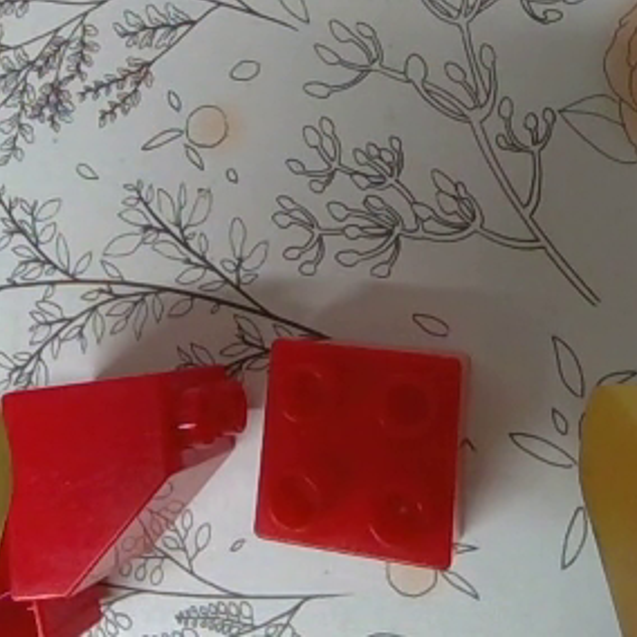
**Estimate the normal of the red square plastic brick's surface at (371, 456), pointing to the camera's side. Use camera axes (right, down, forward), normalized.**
x=-0.20, y=-0.01, z=-0.98

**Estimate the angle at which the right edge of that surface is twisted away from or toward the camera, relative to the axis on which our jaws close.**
14° toward the camera

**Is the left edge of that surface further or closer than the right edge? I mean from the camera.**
further

